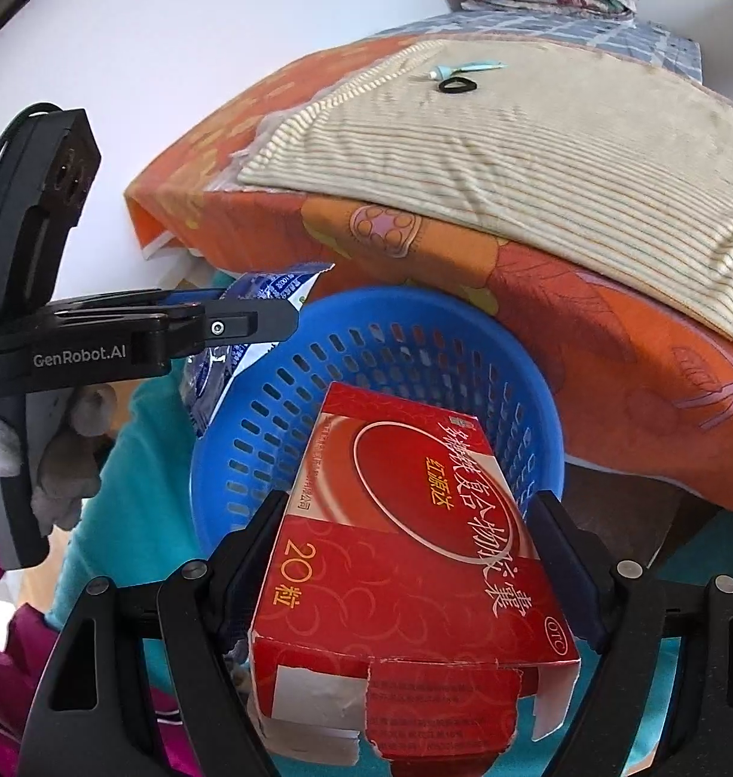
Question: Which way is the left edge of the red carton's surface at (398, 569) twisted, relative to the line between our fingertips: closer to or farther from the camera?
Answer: Closer

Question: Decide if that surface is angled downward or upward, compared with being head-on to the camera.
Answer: Up

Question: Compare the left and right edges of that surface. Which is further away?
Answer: Right

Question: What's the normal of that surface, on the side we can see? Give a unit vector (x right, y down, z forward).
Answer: (0.21, -0.89, -0.41)

